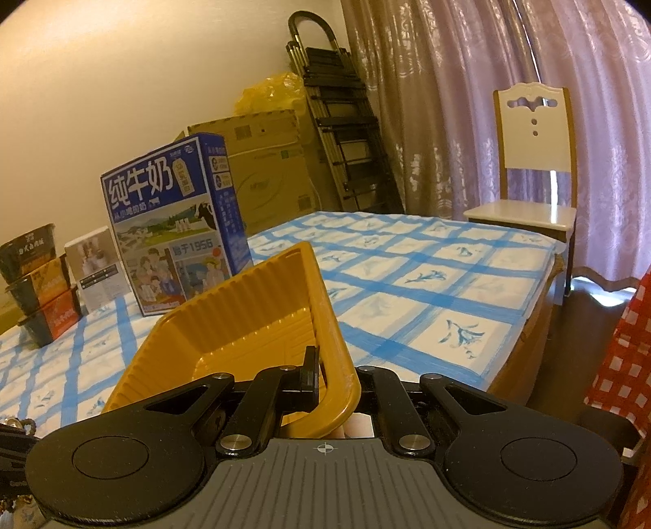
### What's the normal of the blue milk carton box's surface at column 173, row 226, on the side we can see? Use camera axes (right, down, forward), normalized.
x=-0.06, y=0.33, z=-0.94

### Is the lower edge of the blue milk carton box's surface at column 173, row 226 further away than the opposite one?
Yes.

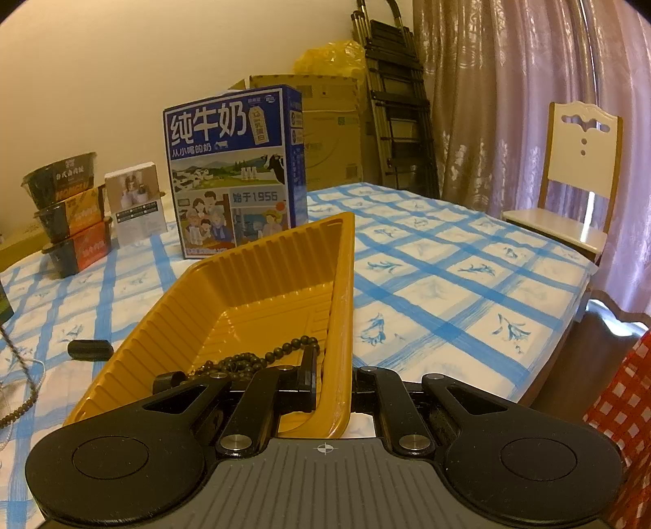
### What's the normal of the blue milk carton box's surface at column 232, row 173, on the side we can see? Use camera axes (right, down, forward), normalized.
x=-0.17, y=0.40, z=-0.90

